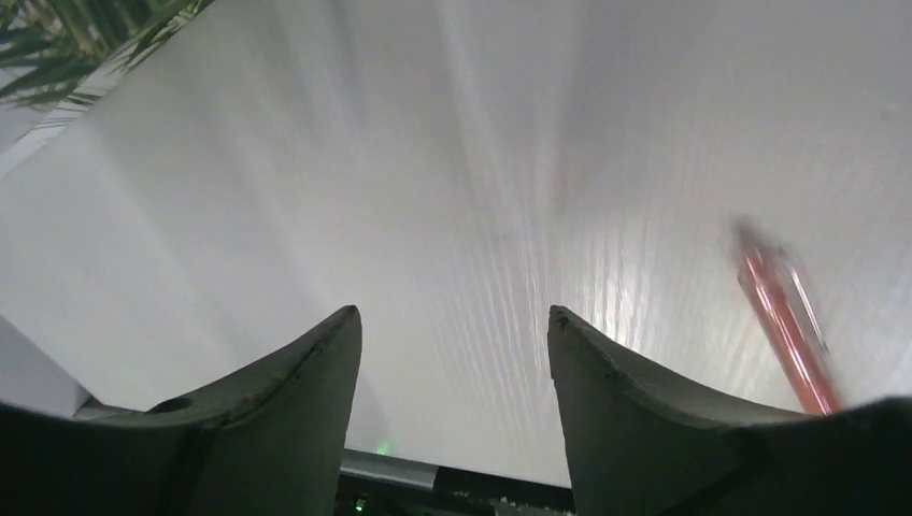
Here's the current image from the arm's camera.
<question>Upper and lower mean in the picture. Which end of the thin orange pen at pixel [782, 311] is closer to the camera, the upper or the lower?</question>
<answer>the upper end</answer>
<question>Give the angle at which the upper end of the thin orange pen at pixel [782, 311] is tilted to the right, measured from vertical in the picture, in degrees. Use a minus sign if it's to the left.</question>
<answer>-23</answer>
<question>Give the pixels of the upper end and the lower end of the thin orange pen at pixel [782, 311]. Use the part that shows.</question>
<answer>[743, 220] and [826, 413]</answer>
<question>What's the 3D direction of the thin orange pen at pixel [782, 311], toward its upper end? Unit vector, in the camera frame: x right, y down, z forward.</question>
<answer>(-0.57, -0.73, -0.38)</answer>
